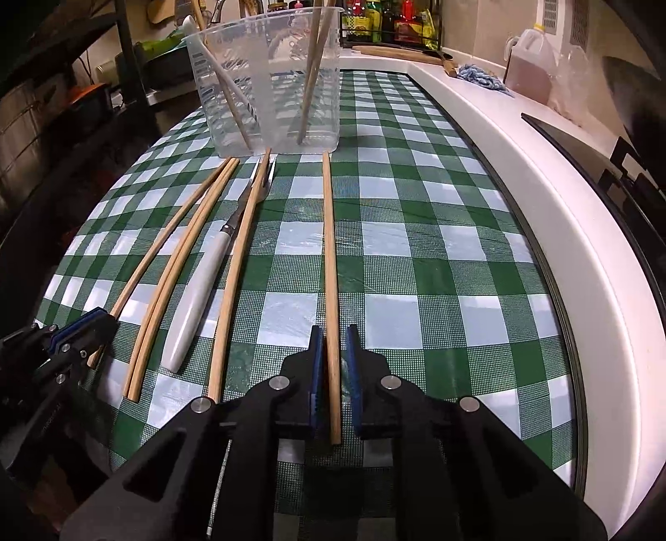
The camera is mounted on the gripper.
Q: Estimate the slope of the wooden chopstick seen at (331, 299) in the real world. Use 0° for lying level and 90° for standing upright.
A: 1 degree
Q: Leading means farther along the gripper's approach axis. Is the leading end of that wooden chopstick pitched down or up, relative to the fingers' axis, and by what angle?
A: Up by 39 degrees
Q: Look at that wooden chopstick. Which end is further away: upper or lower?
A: Upper
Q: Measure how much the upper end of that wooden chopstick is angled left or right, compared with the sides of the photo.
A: Left by 2 degrees
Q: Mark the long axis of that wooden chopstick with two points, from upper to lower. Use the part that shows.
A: (326, 152) and (336, 444)
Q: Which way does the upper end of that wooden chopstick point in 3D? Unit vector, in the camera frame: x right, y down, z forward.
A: (-0.03, -0.80, 0.60)
